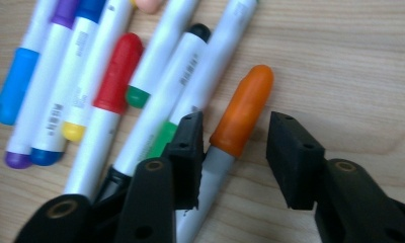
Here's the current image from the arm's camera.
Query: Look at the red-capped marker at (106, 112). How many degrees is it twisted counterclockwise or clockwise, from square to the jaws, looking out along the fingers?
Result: CW by 17 deg
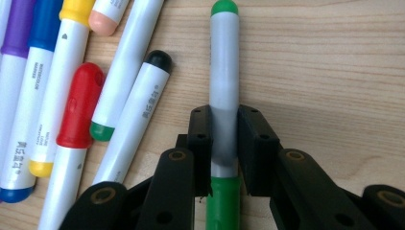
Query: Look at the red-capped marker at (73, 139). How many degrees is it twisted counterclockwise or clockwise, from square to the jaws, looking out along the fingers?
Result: CW by 13 deg
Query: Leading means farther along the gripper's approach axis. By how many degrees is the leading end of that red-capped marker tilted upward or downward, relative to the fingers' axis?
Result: up by 72 deg
